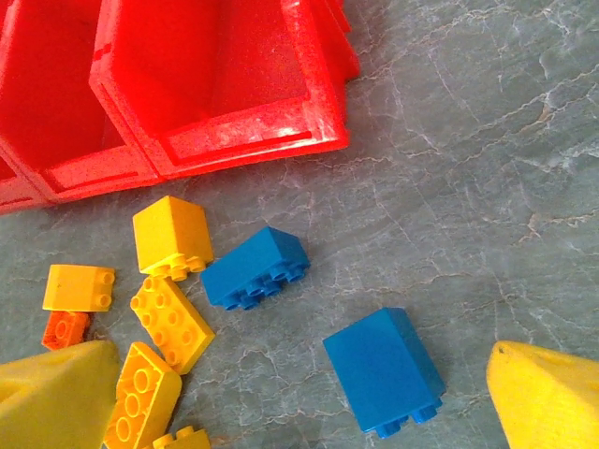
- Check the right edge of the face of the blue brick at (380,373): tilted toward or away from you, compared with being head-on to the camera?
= Toward.
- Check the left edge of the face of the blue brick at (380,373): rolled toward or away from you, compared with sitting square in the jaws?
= Away.
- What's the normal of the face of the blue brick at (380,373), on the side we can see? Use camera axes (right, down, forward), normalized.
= [-0.46, -0.20, -0.86]
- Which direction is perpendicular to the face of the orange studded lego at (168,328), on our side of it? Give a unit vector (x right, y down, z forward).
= [-0.43, -0.23, -0.87]
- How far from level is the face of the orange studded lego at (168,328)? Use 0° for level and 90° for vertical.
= 3 degrees.
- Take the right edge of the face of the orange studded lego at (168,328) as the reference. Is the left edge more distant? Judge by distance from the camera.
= Yep.
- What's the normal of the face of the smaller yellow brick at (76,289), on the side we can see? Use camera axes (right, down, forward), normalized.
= [0.36, -0.15, -0.92]
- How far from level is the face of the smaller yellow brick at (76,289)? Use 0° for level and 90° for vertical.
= 49 degrees.
